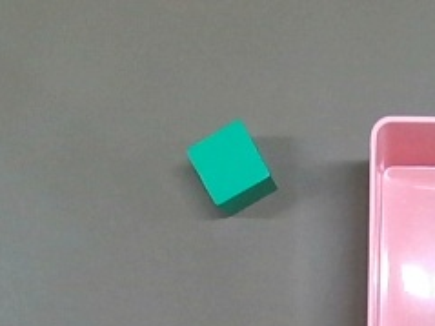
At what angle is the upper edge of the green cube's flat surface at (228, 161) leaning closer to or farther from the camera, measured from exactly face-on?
12° farther from the camera
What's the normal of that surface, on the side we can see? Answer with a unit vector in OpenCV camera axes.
(-0.19, -0.20, -0.96)
